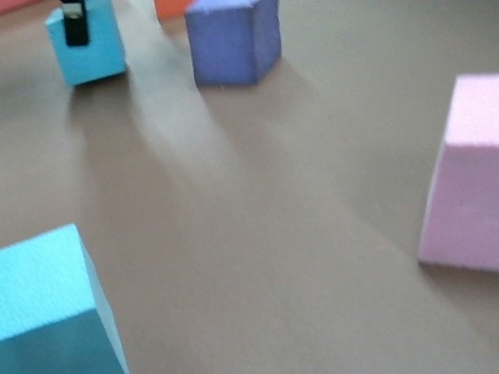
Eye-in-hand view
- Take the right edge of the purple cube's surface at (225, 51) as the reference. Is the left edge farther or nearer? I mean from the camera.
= farther
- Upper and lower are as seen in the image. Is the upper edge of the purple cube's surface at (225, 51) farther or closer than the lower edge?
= closer
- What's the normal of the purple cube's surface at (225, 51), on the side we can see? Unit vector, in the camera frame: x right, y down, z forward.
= x=-0.34, y=0.61, z=-0.71
